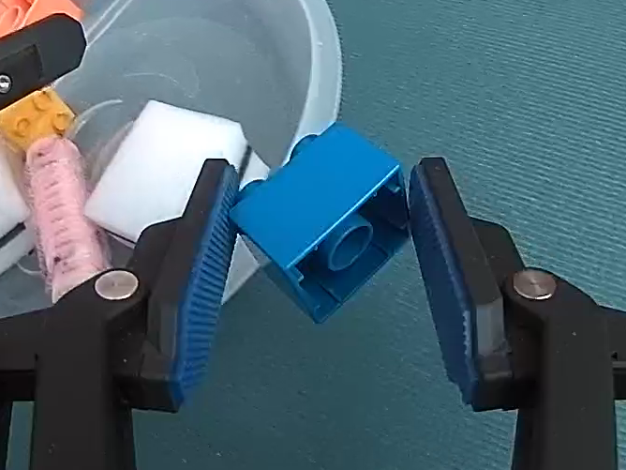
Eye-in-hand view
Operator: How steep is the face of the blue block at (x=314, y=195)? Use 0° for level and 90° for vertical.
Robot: 6 deg
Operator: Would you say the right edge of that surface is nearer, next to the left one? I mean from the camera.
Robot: yes
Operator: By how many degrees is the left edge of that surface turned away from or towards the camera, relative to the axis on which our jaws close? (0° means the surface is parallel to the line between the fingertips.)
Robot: 13 deg away
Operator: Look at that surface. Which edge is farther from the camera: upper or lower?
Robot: upper
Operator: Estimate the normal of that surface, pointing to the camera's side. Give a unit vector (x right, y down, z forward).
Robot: x=-0.22, y=-0.50, z=-0.83
